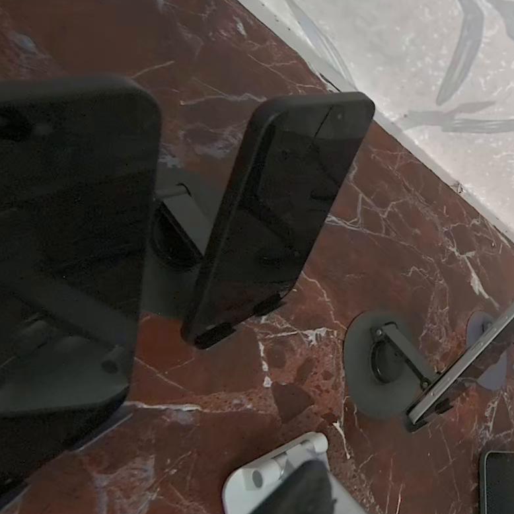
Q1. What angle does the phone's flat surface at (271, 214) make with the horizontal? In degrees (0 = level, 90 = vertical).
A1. 61 degrees

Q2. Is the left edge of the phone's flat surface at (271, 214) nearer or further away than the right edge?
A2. nearer

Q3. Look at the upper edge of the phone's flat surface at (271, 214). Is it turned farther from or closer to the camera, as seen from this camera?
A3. closer

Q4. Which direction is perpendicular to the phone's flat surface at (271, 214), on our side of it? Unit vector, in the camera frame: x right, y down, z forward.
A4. (0.62, 0.66, -0.43)

